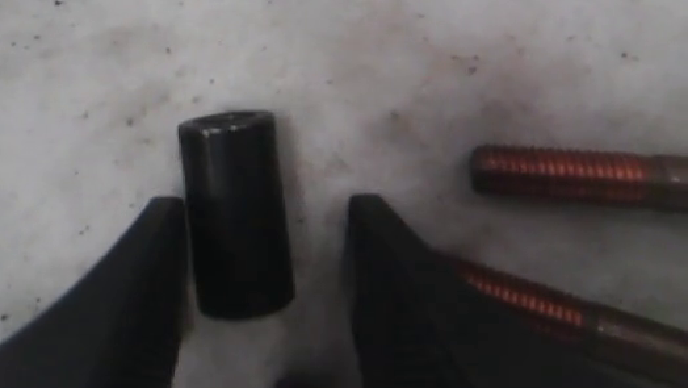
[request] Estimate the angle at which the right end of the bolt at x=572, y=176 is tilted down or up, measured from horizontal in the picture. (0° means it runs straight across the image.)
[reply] down by 5 degrees
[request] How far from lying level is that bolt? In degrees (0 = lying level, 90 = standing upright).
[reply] 5 degrees
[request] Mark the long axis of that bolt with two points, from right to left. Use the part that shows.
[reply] x=687, y=185 and x=470, y=167
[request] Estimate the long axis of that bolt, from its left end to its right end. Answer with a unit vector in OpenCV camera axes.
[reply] x=0.99, y=0.08, z=-0.09
